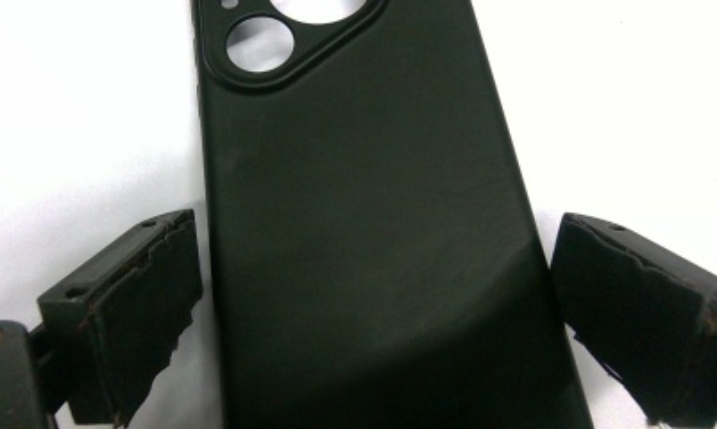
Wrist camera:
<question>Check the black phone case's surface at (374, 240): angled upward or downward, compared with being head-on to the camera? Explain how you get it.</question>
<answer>Normal (right, down, forward): (0.06, -0.23, -0.97)
Result: upward</answer>
